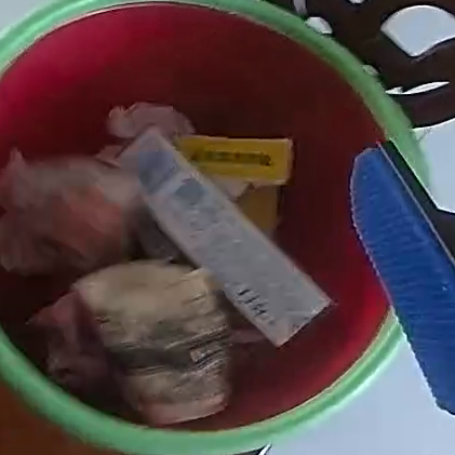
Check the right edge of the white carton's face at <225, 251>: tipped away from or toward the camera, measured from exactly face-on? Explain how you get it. Normal (right, down, forward): [-0.26, -0.15, -0.95]
Result: toward the camera
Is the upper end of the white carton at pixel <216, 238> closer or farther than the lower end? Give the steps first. Ends: upper <131, 142>; lower <304, 330>
Axis, lower to upper (right, down, forward): [-0.65, -0.71, 0.29]
Result: farther
